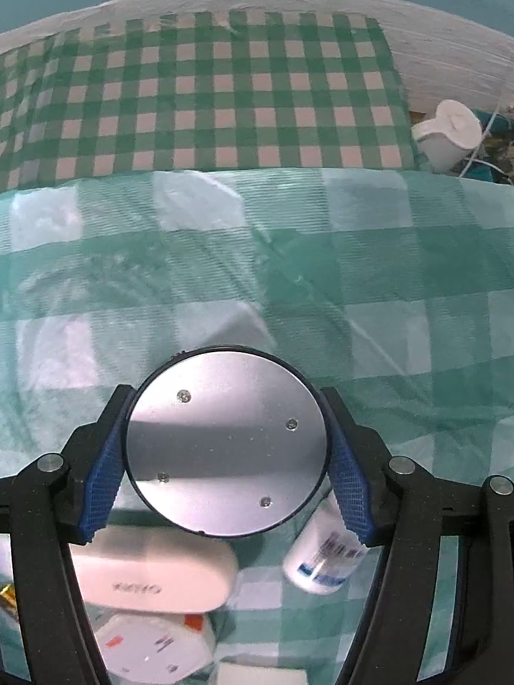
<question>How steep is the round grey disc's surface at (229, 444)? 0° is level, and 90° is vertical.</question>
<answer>9 deg</answer>
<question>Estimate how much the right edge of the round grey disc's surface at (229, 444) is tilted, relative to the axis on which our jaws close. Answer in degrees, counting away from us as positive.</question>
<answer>-1</answer>
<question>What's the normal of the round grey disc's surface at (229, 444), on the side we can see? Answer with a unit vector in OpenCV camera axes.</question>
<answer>x=0.08, y=-0.09, z=-0.99</answer>
